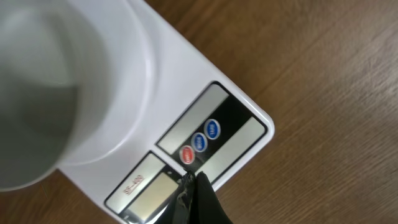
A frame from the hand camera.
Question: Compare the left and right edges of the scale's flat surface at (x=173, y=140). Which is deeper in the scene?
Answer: the left edge

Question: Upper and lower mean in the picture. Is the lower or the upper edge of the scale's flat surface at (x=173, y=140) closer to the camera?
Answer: the upper edge

